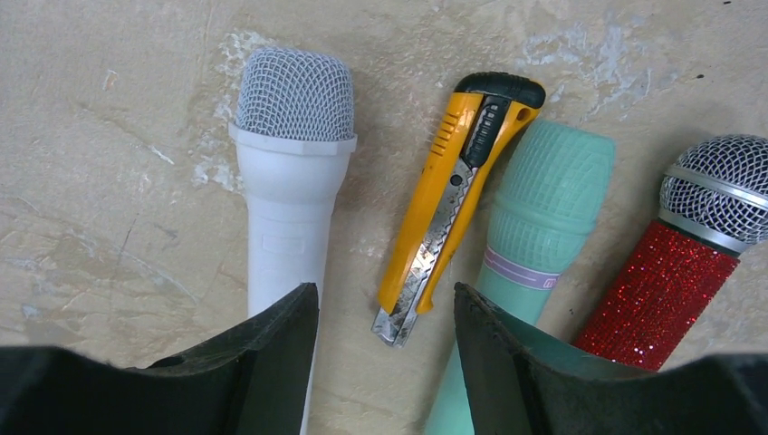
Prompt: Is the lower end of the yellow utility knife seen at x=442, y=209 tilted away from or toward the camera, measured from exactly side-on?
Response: Away

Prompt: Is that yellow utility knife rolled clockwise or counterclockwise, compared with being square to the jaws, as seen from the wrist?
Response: Clockwise

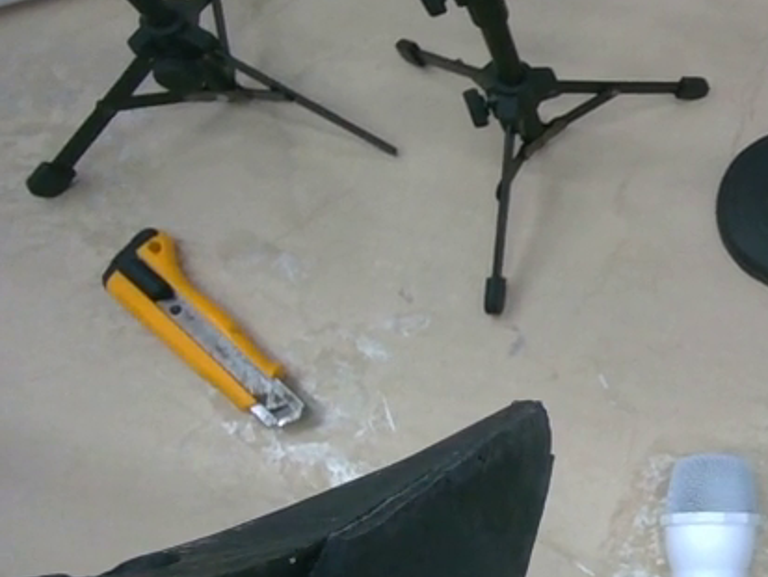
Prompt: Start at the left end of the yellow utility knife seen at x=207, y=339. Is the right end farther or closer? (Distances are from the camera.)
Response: Closer

